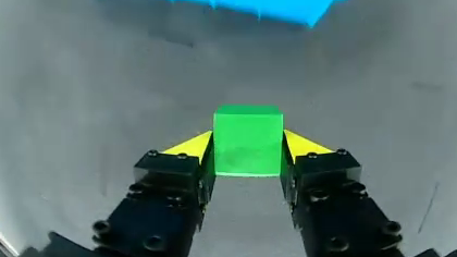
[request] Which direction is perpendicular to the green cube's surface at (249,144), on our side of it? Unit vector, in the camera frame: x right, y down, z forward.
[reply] (-0.15, 0.21, -0.97)
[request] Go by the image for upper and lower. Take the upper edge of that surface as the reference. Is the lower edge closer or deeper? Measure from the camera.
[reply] Deeper.
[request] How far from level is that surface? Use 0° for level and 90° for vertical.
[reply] 3 degrees.
